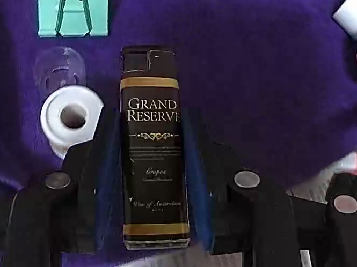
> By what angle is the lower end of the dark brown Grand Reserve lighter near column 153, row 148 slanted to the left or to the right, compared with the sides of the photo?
To the right by 3 deg.
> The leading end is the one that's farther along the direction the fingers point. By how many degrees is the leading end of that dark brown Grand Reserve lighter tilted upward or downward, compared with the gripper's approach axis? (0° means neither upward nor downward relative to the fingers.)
Upward by 46 deg.
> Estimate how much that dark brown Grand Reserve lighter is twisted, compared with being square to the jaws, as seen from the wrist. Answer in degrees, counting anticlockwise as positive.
3
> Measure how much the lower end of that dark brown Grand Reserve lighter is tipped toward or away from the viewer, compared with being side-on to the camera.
Toward the viewer by 10 deg.
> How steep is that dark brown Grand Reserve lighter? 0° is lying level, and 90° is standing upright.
3 deg.
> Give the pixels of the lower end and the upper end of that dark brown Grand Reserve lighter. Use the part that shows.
column 158, row 249 and column 148, row 45
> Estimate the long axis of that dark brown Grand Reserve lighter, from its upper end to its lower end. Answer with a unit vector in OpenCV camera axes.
[0.07, 0.98, -0.19]
